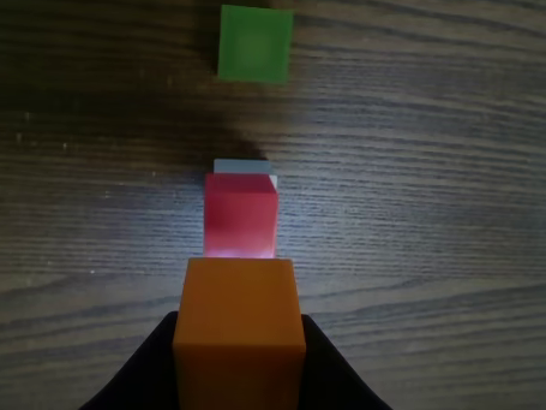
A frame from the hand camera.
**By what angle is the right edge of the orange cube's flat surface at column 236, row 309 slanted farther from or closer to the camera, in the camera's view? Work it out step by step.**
Normal (right, down, forward): x=0.08, y=-0.83, z=-0.55
Result: farther by 2°

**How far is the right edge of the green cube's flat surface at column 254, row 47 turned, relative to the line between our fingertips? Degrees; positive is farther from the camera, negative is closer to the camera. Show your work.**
Normal (right, down, forward): x=0.14, y=0.35, z=-0.93
Line between the fingertips: x=1.00, y=0.01, z=0.04
Result: 7

